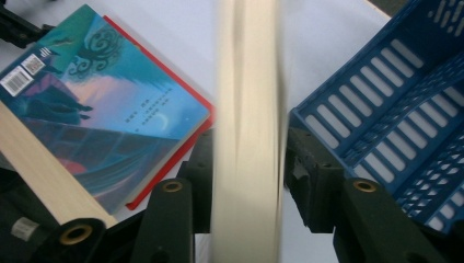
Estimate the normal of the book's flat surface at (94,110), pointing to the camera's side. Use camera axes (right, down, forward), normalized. x=-0.02, y=-0.20, z=-0.98
